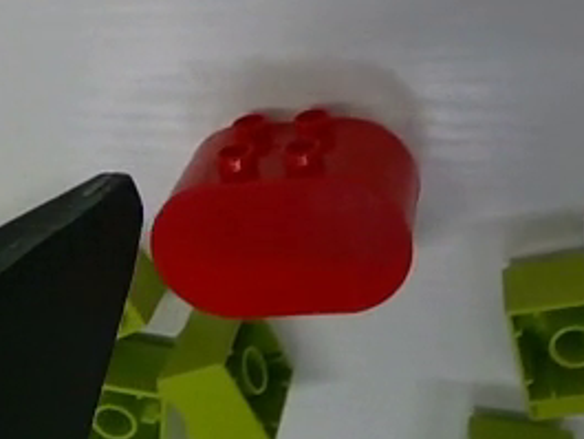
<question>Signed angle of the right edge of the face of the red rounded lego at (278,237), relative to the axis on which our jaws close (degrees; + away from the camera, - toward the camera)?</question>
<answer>-5</answer>
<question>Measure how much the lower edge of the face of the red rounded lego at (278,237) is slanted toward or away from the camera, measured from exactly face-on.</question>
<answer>Away from the camera by 33°</answer>
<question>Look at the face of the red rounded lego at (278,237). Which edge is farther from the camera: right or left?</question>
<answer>The left edge</answer>
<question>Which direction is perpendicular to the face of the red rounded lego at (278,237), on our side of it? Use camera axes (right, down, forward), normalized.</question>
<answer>(-0.18, 0.52, -0.84)</answer>
